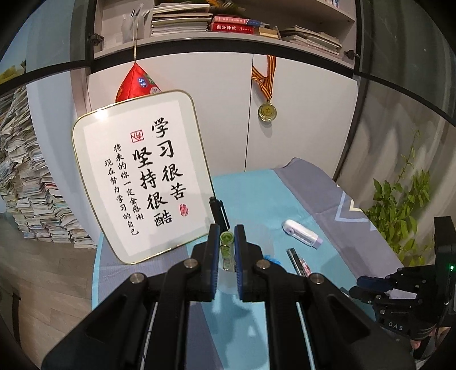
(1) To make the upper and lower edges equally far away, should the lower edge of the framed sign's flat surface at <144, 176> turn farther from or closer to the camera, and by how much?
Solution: turn it closer to the camera by 6 deg
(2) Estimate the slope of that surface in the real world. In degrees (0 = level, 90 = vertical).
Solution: 64 deg
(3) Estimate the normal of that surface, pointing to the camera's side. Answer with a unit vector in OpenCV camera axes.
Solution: x=0.49, y=0.15, z=-0.86
